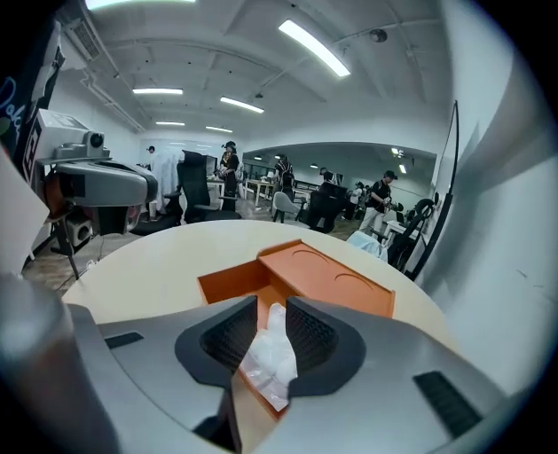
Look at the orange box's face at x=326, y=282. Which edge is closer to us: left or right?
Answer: The left edge
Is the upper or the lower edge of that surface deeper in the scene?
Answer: The upper edge
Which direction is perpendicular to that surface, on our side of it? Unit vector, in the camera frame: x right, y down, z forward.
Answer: [0.18, -0.90, -0.39]
